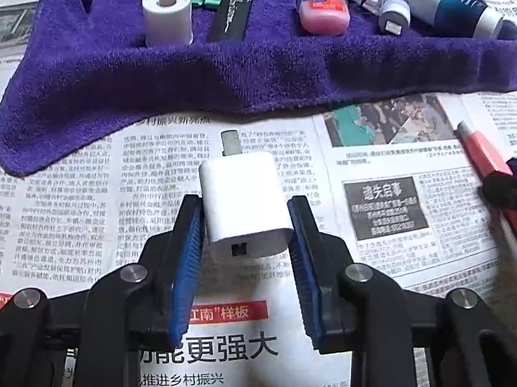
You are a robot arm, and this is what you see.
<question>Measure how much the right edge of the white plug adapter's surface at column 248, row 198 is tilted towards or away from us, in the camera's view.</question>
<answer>Away from us by 3 deg.</answer>
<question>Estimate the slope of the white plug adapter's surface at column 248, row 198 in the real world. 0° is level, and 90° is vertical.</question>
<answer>5 deg.</answer>
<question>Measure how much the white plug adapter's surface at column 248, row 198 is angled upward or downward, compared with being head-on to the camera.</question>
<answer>Upward by 22 deg.</answer>
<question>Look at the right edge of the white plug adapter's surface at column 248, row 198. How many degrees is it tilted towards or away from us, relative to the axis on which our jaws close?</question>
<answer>Away from us by 1 deg.</answer>
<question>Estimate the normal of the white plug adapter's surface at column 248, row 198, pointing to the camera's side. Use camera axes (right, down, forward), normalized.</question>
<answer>x=0.07, y=-0.38, z=-0.92</answer>
